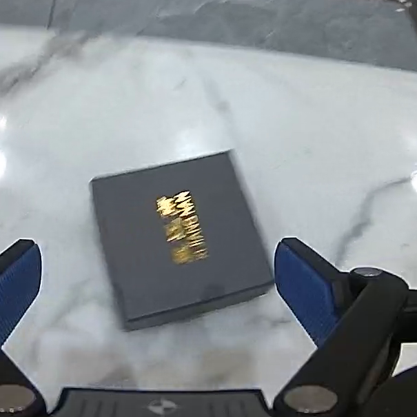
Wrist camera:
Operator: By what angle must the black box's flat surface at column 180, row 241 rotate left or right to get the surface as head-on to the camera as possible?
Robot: turn it left by 7 deg
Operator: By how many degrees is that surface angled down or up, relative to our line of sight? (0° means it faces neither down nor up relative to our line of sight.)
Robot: up by 19 deg
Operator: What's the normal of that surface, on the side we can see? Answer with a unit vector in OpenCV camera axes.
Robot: [0.17, -0.39, -0.91]
